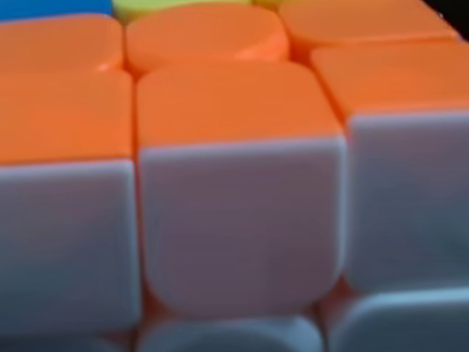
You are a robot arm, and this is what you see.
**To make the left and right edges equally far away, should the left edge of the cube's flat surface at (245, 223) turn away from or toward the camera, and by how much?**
Turn it away from the camera by 7 degrees

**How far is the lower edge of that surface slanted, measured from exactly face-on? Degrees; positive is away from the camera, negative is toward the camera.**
32

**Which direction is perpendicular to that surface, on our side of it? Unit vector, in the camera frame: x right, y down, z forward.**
(0.10, 0.48, -0.87)

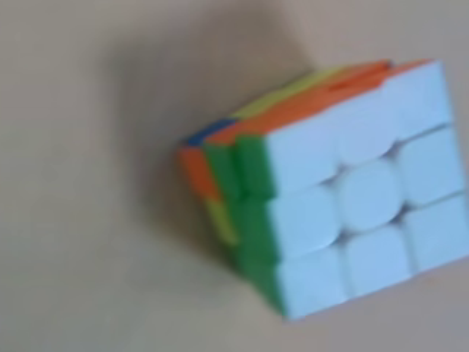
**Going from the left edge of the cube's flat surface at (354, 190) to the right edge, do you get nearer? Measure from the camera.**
No

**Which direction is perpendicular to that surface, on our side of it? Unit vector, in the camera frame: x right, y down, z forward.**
(0.36, 0.08, -0.93)

